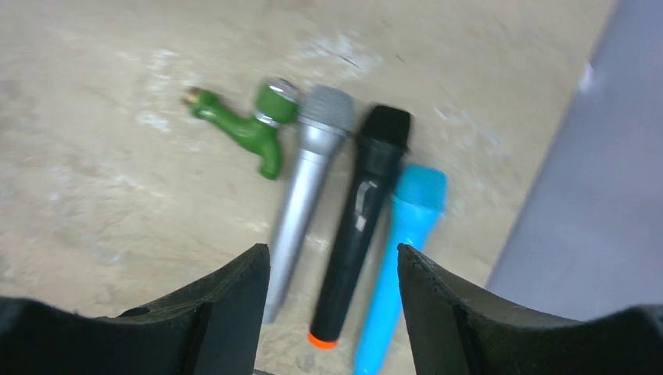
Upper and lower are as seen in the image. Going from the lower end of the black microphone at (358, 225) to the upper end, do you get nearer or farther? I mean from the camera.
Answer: Nearer.
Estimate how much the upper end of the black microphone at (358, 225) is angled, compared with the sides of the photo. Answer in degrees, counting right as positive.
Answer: 18
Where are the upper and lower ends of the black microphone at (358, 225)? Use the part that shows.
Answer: (395, 108) and (319, 348)
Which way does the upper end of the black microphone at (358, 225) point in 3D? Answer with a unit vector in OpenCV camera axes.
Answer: [0.26, -0.93, -0.26]
